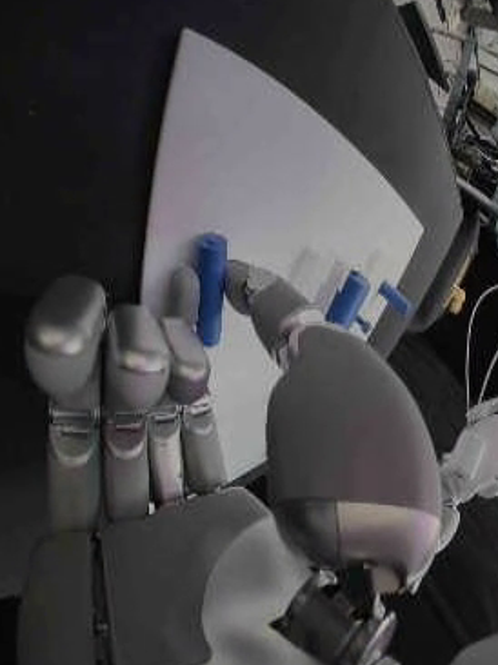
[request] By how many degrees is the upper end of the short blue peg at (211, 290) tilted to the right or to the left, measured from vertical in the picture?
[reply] 0 degrees
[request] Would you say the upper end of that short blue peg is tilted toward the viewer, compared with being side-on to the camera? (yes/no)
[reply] yes
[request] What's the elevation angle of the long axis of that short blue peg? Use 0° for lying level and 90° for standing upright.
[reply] 2 degrees
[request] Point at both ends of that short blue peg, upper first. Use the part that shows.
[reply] (211, 233) and (211, 346)
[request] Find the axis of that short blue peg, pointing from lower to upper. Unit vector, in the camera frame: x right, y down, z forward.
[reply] [0.10, -0.76, -0.64]
